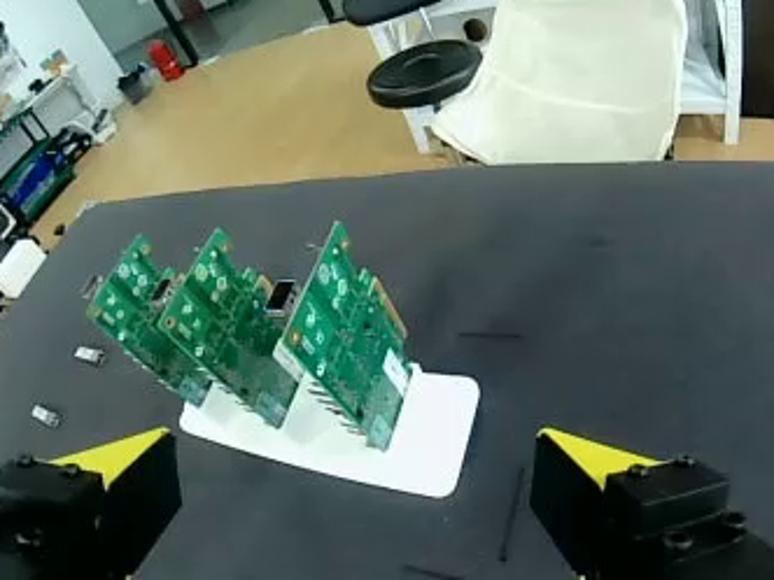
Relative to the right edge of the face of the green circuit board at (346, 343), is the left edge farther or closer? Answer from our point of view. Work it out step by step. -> Normal (right, down, forward): (0.89, 0.07, -0.46)
Result: Closer.
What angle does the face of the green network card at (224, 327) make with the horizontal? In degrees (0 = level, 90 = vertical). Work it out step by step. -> Normal (right, down, forward): (0.88, 0.05, -0.48)
Up: (-0.34, -0.62, -0.71)
Result: 90°.
